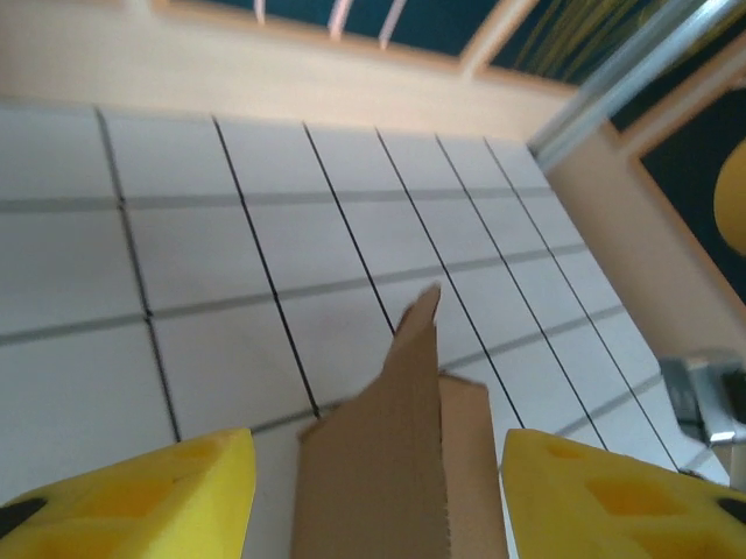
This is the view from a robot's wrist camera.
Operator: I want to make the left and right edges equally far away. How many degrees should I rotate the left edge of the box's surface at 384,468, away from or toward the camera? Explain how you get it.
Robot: Normal (right, down, forward): (-0.92, -0.18, -0.34)
Result: turn it 66 deg toward the camera
